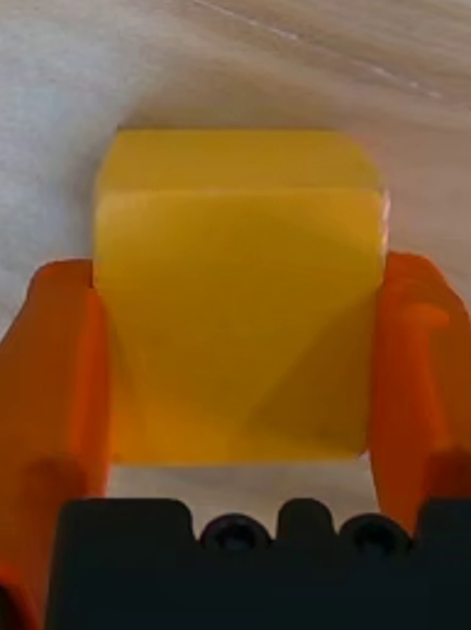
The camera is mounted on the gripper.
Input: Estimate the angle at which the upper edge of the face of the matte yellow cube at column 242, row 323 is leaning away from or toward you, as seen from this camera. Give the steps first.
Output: Normal (right, down, forward): x=0.04, y=0.41, z=-0.91
Result: 25 degrees toward
